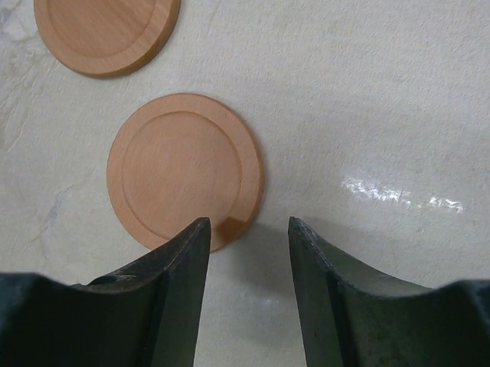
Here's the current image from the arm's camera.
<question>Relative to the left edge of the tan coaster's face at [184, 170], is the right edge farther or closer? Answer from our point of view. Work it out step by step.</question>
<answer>Normal (right, down, forward): x=-0.21, y=0.03, z=-0.98
Result: Closer</answer>
